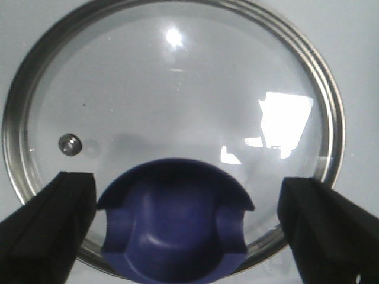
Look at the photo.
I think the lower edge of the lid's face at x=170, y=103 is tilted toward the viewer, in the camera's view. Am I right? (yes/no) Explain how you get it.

Normal (right, down, forward): (0.05, 0.42, -0.90)
Result: No.

